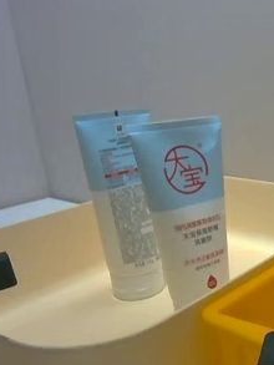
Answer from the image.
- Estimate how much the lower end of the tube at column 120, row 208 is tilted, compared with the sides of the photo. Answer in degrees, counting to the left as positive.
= -14
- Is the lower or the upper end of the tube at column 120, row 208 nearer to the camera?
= the upper end
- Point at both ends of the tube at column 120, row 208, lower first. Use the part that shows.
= column 143, row 298 and column 97, row 112
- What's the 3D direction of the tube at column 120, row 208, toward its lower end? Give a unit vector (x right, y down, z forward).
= [0.18, 0.96, 0.19]
